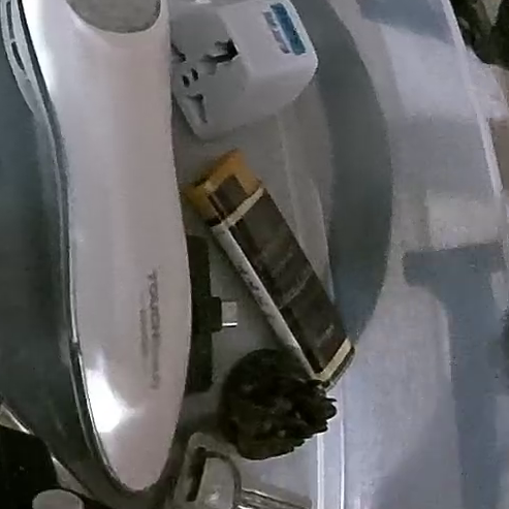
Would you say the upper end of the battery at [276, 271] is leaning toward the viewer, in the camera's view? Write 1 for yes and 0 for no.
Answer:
1
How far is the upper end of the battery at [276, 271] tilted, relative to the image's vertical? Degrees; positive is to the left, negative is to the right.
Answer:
32
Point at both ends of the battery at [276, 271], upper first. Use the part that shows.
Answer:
[207, 167] and [338, 379]
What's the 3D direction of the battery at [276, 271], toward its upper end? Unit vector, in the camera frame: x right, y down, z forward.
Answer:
[-0.54, -0.79, -0.29]
